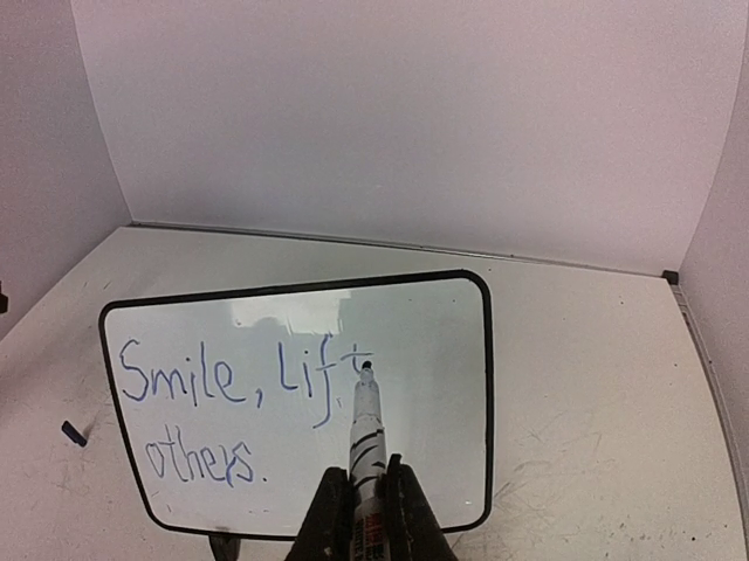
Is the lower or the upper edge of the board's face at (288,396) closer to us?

the upper edge

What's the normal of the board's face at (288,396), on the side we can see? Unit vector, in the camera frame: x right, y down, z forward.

(0.00, 0.08, -1.00)

